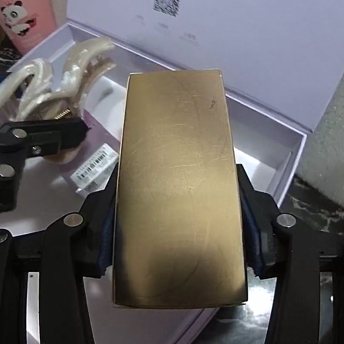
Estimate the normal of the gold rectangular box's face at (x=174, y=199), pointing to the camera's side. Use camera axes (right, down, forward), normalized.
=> [-0.08, -0.35, -0.93]
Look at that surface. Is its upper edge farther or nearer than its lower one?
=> farther
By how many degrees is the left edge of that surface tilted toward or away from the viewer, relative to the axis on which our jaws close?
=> away by 3°
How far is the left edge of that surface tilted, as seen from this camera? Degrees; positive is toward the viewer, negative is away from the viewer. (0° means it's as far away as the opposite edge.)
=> -4
